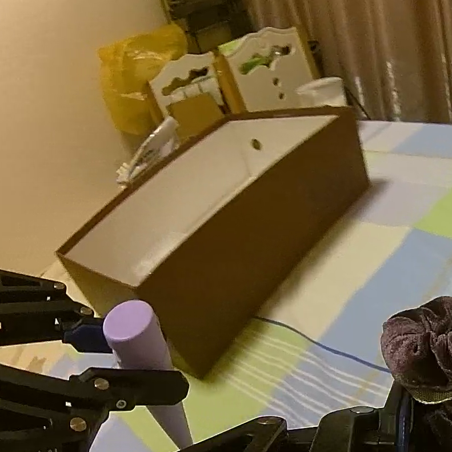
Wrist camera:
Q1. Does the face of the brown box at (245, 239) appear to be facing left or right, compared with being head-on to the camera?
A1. Right.

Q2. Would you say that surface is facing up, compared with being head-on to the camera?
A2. No.

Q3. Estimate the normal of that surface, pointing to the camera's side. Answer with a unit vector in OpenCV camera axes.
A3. (0.64, 0.12, -0.76)

